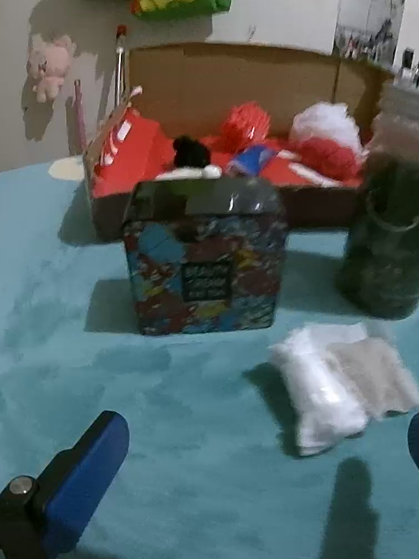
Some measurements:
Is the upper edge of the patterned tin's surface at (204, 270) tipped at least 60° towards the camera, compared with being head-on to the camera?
nope
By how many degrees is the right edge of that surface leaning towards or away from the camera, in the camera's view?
away by 5°
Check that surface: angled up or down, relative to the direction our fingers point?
down
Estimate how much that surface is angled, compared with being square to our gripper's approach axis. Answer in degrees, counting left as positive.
-13
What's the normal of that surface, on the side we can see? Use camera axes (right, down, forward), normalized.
(0.08, 0.62, -0.78)
